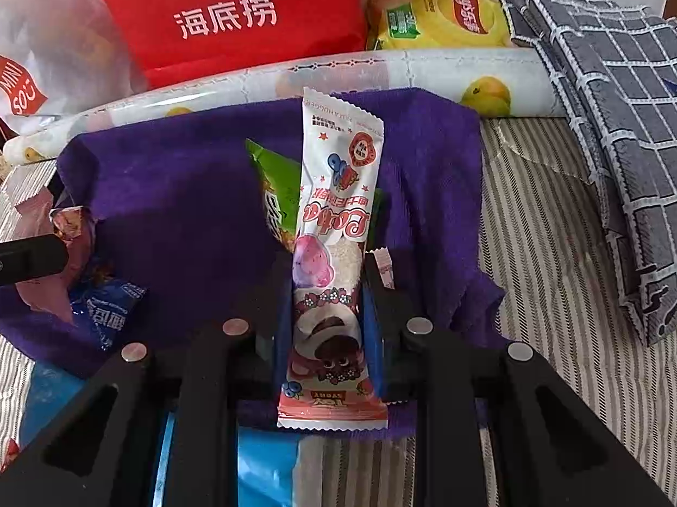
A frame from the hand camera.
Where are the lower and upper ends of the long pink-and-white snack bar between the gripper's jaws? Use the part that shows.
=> (318,429) and (342,89)
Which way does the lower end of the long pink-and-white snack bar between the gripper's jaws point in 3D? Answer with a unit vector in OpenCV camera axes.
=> [-0.06, 1.00, -0.06]
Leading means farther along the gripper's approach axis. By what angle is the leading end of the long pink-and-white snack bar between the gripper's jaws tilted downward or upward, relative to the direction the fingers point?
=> 59 deg up
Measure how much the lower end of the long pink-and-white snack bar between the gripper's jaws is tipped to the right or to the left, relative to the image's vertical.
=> 4 deg left
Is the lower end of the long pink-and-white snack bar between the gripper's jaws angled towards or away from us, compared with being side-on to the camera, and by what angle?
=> 3 deg towards
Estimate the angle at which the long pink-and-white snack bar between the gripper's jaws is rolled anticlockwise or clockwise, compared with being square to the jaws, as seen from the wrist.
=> 5 deg clockwise
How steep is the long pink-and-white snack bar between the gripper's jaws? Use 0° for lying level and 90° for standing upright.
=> 23 deg
